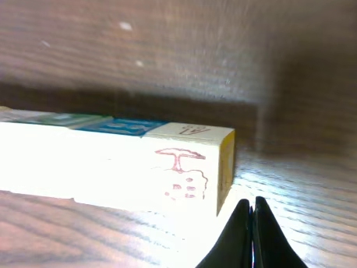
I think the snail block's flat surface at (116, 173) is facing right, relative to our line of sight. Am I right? nope
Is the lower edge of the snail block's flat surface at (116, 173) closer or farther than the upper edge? farther
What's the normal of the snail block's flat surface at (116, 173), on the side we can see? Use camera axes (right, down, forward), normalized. x=-0.39, y=0.16, z=-0.91
